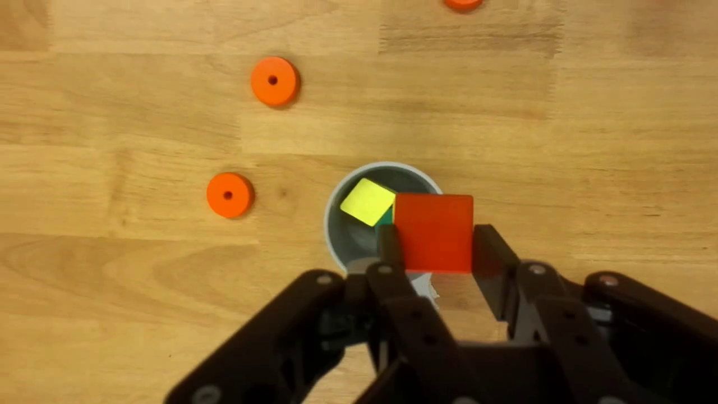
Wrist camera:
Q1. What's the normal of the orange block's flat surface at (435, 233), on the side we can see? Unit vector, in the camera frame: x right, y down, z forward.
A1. x=0.01, y=-0.22, z=-0.98

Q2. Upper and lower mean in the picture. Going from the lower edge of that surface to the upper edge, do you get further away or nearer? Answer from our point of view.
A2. Further away.

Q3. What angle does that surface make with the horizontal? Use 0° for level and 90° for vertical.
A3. 21°.

